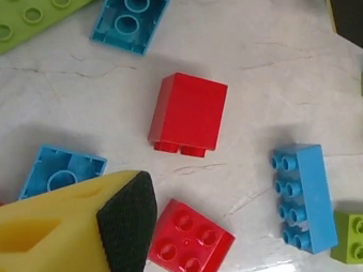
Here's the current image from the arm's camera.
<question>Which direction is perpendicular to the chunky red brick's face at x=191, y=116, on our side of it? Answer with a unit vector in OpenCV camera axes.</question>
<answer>x=0.27, y=0.03, z=-0.96</answer>
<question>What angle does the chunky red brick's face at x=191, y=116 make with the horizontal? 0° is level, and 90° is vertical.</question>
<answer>1 degree</answer>
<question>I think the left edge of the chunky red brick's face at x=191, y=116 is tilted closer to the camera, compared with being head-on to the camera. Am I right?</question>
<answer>Yep</answer>
